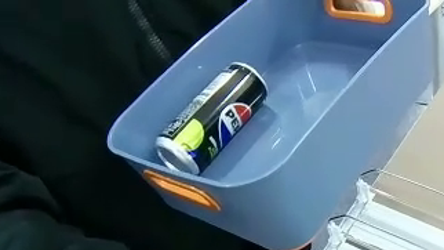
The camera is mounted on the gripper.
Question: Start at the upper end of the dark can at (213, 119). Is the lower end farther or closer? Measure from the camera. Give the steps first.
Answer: Ends: lower (169, 167); upper (258, 73)
Axis, upper to lower (right, down, forward): (-0.61, 0.67, -0.42)
Result: Closer

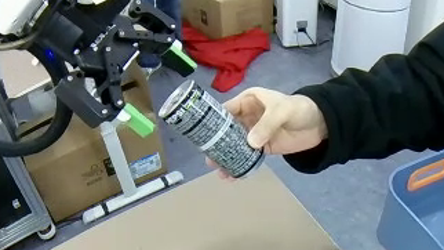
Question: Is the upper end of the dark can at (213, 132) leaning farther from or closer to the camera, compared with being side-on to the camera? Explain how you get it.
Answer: Ends: upper (173, 92); lower (252, 172)
Axis, lower to upper (right, down, forward): (-0.65, -0.68, -0.34)
Result: Closer to the camera

